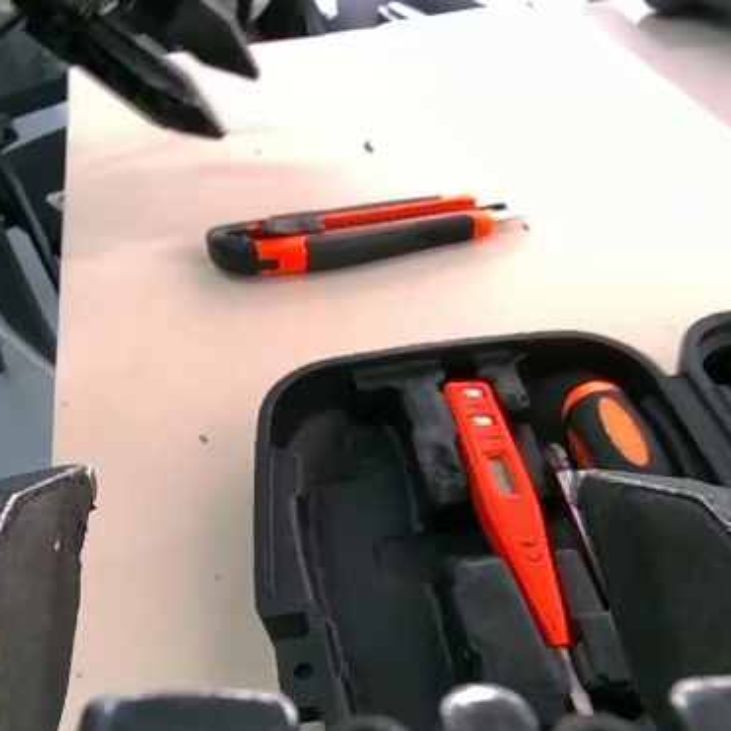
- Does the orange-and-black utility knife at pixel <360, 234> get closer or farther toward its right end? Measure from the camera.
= farther
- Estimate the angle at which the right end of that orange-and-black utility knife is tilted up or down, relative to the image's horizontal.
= up by 9 degrees
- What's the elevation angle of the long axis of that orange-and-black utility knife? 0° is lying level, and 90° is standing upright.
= 2 degrees
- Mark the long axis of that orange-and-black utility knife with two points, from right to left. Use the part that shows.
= <520, 209> and <208, 258>
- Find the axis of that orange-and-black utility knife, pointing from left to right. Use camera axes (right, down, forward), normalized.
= [0.95, -0.17, 0.27]
